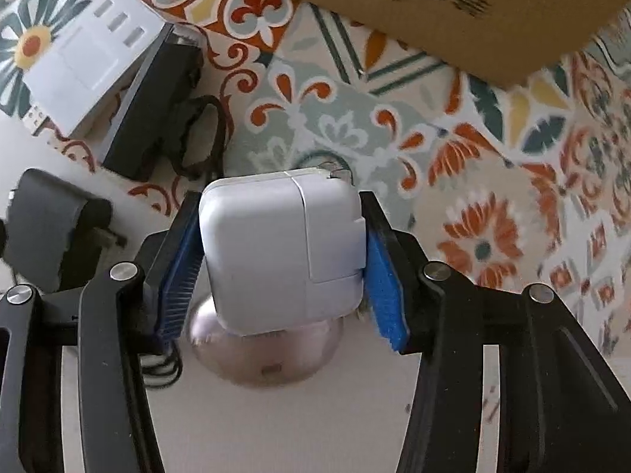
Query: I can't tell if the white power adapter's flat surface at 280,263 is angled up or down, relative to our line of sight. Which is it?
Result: down
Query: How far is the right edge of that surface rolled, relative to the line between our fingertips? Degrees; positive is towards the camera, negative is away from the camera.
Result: -10
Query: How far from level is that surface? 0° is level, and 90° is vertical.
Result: 16°
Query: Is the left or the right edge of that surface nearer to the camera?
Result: left
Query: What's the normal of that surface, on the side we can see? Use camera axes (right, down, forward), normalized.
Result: [0.26, 0.27, -0.93]
